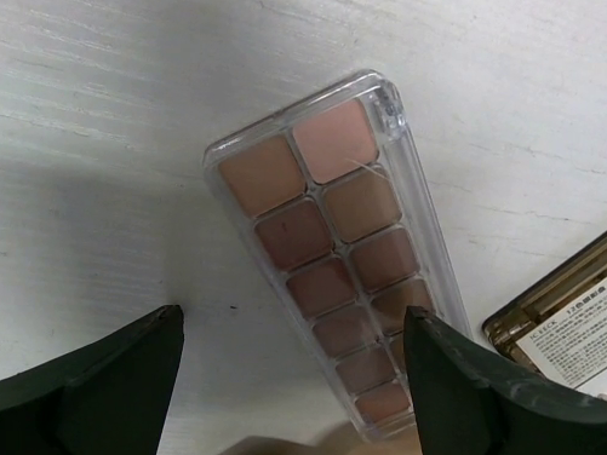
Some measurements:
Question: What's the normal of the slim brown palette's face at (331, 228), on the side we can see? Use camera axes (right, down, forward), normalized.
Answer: [0.17, 0.46, -0.87]

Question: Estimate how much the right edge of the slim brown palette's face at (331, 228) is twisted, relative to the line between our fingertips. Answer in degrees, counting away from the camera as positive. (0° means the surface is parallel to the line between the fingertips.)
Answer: 11

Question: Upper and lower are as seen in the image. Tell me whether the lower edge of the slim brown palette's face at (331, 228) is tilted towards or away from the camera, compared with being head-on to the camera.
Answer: away

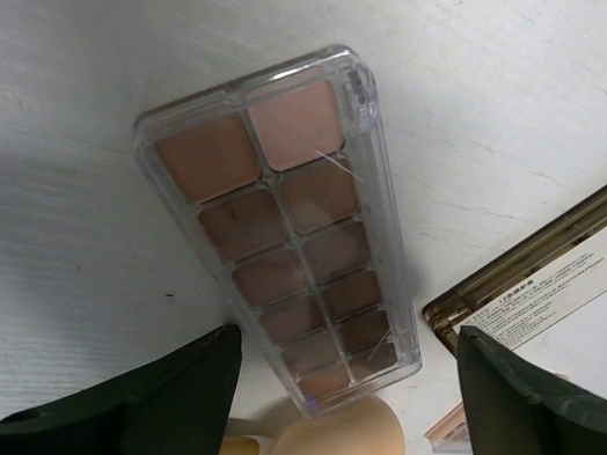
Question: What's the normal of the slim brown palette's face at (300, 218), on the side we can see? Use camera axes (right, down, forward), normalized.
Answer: [0.24, 0.57, -0.79]

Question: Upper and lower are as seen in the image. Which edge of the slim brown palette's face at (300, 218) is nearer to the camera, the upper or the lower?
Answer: upper

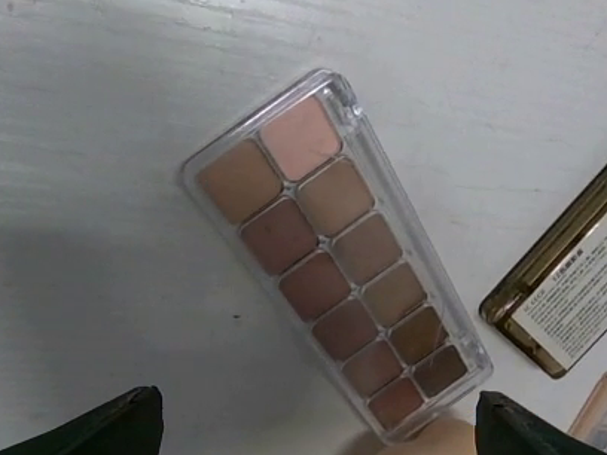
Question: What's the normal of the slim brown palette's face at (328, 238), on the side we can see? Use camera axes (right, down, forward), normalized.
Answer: [0.29, 0.29, -0.91]

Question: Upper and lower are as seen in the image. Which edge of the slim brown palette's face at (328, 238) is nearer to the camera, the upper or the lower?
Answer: upper

